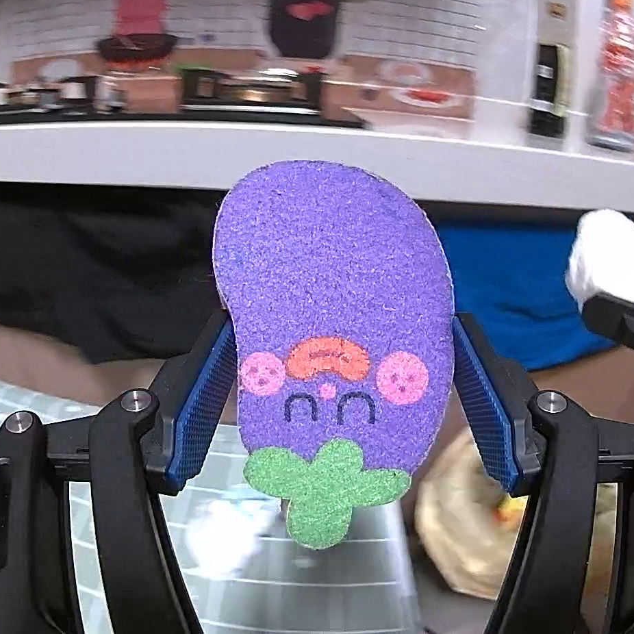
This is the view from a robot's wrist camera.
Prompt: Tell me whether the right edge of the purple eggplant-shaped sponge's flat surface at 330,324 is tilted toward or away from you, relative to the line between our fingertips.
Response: Away from me.

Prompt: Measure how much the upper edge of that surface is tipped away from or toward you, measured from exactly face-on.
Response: Away from me by 10°.

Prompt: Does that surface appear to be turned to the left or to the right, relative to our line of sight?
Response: To the right.

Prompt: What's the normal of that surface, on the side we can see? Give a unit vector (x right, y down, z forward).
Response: x=0.12, y=-0.18, z=-0.98

